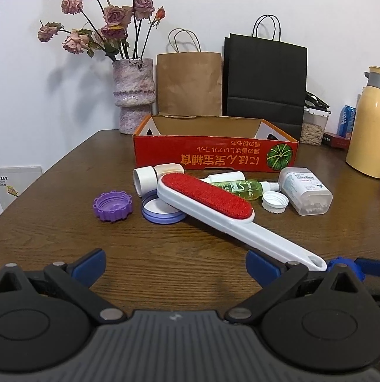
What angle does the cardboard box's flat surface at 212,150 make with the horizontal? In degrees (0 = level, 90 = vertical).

87 degrees

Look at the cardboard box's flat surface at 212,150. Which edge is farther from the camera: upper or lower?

lower

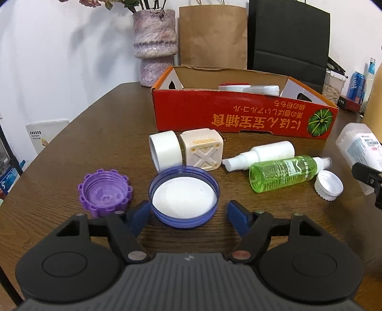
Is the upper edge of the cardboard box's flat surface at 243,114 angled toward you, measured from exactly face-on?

yes

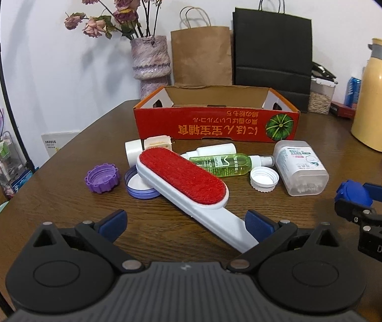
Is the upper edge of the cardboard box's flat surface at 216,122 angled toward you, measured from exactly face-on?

yes

